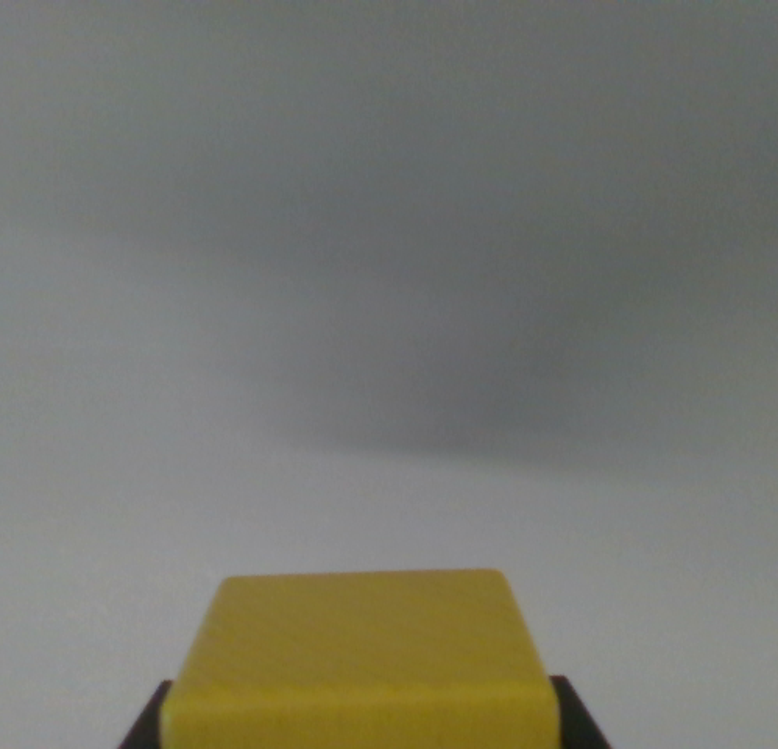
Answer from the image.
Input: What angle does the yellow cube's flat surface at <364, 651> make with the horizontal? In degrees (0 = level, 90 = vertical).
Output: 86 deg.
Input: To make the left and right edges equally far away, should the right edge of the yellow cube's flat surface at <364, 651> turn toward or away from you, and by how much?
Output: Turn it 2 deg away from me.
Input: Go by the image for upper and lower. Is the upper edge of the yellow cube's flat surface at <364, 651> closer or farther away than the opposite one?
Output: Farther away.
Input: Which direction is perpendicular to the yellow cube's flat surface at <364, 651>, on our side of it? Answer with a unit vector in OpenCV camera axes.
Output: (-0.01, -0.99, -0.17)
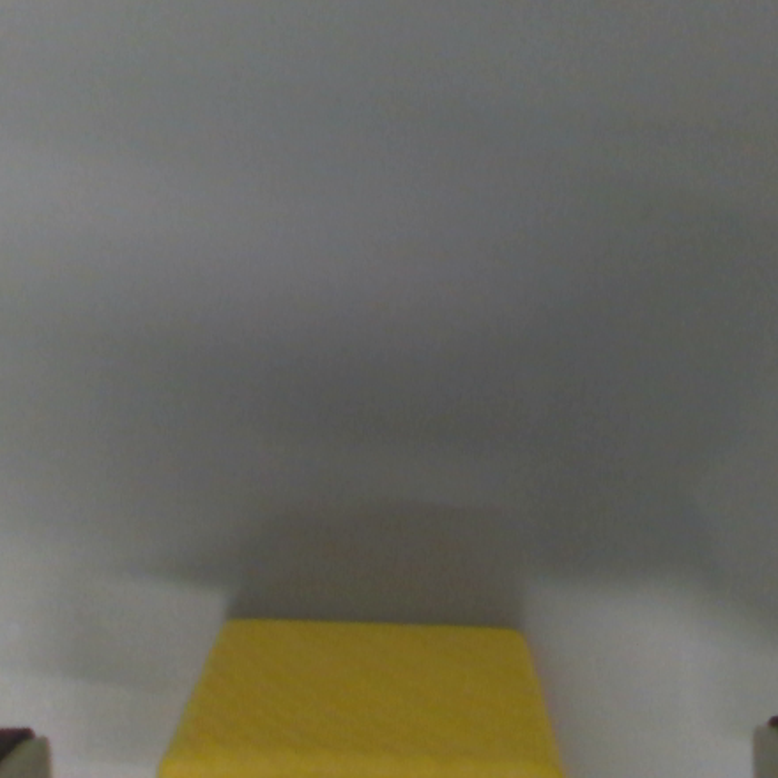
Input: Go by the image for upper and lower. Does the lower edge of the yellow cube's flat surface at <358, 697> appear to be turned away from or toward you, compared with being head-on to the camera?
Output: Toward me.
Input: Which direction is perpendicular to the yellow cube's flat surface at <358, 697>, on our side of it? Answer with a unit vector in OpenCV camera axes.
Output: (0.06, -0.99, -0.13)
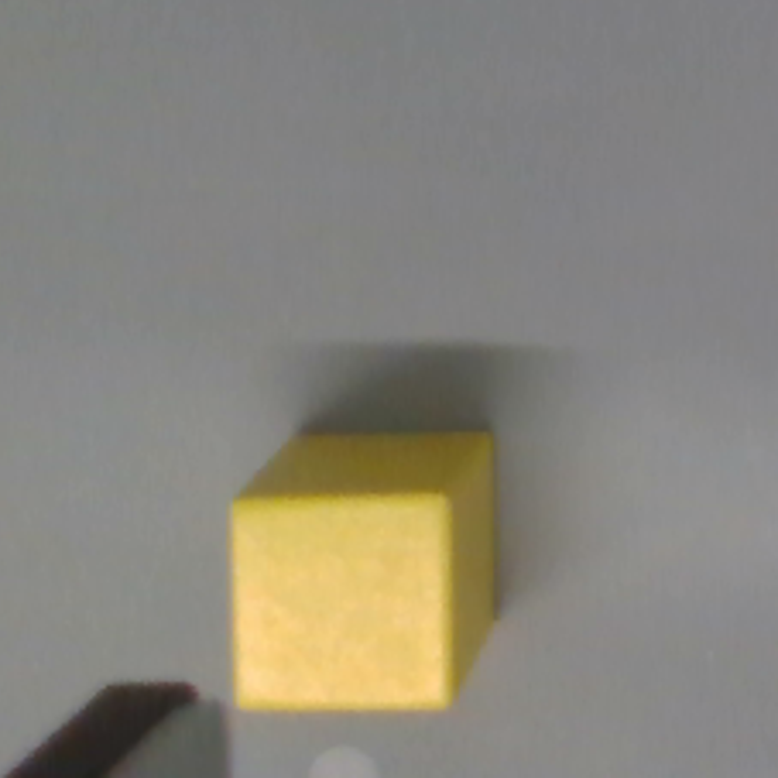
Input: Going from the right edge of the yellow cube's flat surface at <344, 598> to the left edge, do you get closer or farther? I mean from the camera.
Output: Farther.
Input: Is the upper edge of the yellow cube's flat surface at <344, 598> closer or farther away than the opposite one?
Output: Closer.
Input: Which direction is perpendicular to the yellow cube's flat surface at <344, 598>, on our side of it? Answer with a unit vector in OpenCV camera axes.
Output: (-0.20, 0.26, -0.94)
